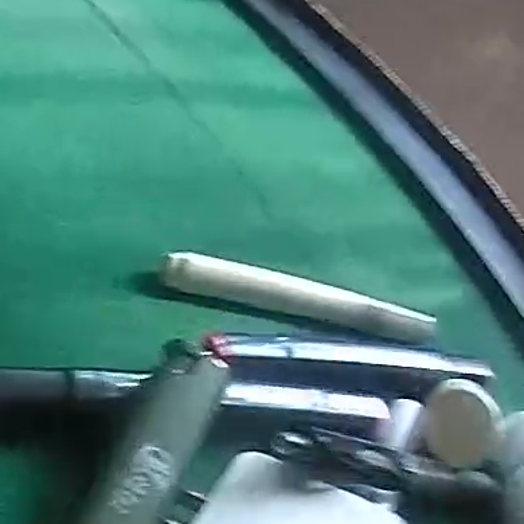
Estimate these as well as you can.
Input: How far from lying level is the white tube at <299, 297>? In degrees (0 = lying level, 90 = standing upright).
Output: 1°
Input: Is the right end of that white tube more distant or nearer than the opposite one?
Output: More distant
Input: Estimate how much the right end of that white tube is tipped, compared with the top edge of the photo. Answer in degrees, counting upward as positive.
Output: -13
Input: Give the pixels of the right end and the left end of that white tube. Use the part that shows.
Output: <435, 333> and <161, 268>
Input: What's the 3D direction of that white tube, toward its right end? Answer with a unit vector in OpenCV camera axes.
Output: x=0.82, y=0.17, z=0.54
